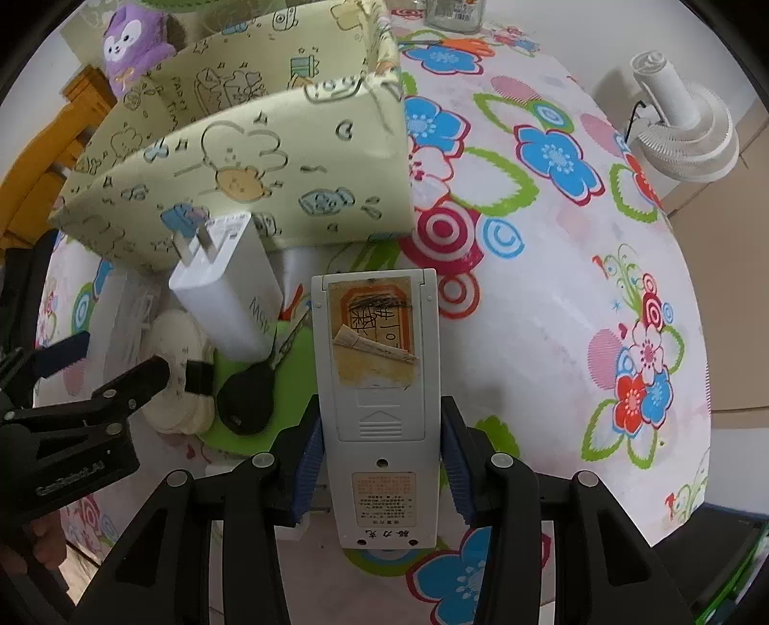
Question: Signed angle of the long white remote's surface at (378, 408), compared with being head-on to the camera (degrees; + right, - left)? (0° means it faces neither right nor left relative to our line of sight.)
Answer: -6

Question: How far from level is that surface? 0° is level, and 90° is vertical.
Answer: 15 deg

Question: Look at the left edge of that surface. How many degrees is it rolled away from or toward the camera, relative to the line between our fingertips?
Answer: Away by 5 deg

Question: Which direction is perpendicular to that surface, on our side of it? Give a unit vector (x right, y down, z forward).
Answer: [-0.07, 0.01, -1.00]

